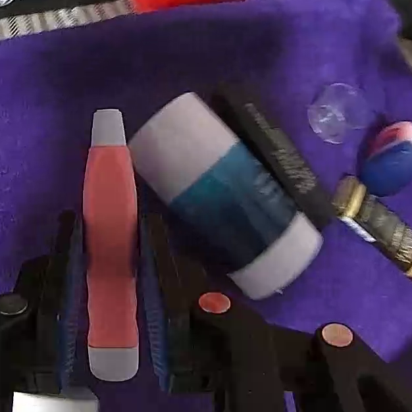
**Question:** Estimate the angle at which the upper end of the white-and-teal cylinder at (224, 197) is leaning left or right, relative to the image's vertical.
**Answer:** 39° left

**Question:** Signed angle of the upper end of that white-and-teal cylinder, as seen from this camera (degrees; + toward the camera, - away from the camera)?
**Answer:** 5

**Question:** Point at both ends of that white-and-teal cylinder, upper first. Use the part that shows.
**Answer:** (155, 114) and (291, 282)

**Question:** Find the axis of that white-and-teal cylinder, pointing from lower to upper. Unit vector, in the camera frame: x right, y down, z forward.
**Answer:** x=-0.63, y=-0.77, z=-0.06

